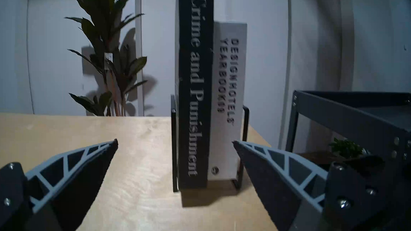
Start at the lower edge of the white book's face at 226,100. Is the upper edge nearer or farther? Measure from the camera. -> nearer
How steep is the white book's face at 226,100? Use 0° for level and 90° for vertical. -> 90 deg
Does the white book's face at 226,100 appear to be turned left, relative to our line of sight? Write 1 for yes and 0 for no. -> 0
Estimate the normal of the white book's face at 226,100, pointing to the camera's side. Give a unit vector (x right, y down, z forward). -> [0.20, 0.30, -0.93]
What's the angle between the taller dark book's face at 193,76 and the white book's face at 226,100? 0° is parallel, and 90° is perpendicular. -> 1 deg
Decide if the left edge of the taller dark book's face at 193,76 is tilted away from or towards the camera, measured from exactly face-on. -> towards the camera
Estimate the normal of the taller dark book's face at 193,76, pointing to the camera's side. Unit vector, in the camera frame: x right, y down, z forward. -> [0.22, 0.30, -0.93]
